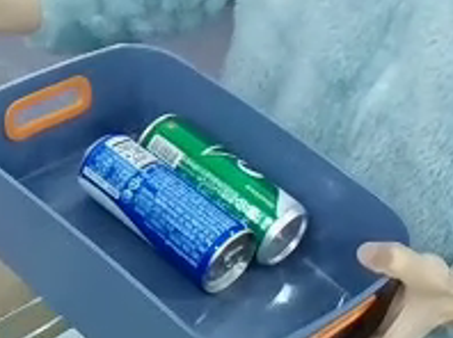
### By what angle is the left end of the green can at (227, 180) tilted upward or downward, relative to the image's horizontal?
37 degrees up.

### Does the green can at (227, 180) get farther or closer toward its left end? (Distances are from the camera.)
Farther.

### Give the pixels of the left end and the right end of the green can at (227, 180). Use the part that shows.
(150, 124) and (304, 238)

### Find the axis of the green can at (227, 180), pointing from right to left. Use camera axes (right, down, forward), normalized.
x=-0.73, y=-0.54, z=0.42

